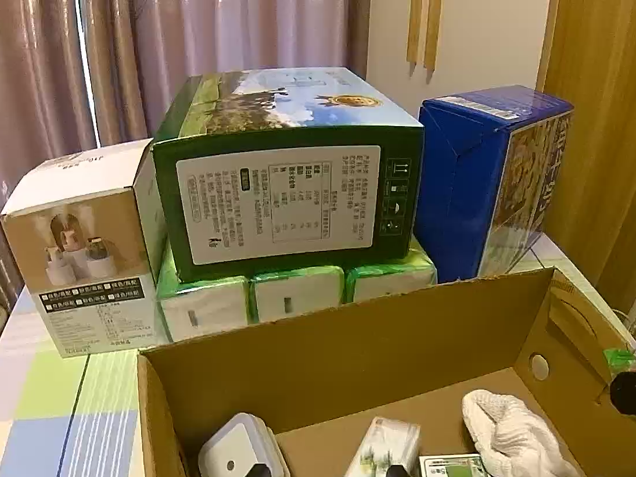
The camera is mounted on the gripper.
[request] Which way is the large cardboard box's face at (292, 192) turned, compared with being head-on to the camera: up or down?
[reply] down
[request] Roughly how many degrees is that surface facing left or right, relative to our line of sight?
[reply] 8 deg right
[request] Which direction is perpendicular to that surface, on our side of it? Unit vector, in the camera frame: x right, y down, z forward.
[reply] (0.17, 0.50, -0.85)
